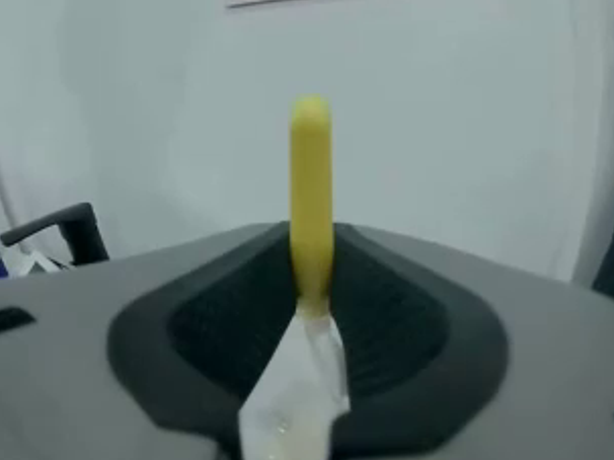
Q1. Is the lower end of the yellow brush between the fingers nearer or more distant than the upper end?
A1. more distant

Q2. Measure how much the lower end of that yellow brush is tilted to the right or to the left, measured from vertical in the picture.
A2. 0°

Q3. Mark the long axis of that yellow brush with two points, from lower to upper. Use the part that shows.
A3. [312, 315] and [311, 98]

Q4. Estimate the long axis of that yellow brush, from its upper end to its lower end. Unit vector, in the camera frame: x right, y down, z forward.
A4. x=0.01, y=0.87, z=0.49

